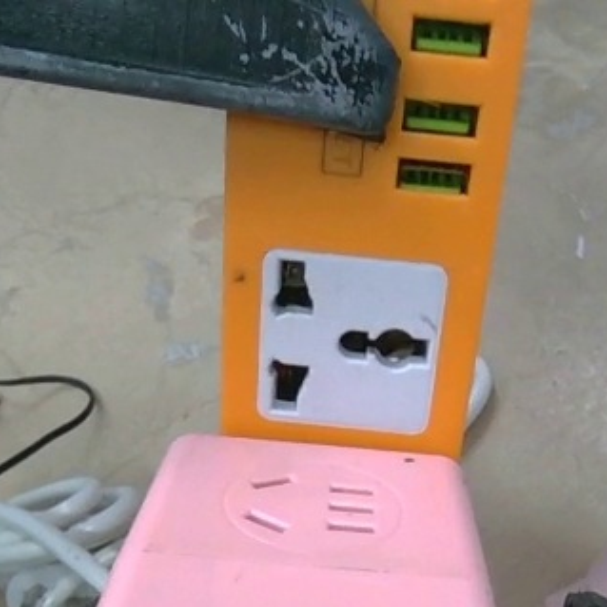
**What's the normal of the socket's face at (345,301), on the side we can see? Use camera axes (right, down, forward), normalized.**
x=-0.06, y=0.20, z=-0.98

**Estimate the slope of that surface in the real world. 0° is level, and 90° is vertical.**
51°

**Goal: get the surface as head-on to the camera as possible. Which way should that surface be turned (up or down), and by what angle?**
turn it 12° up

